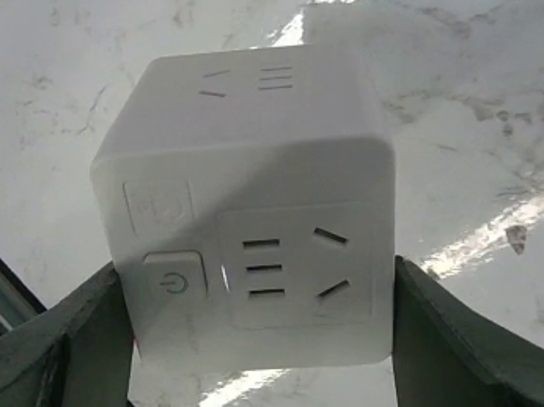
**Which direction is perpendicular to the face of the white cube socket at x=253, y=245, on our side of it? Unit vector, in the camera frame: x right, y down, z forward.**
x=0.02, y=0.45, z=-0.89

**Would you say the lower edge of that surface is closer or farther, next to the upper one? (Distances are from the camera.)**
farther

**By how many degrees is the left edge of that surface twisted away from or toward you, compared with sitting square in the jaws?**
toward me by 1 degree

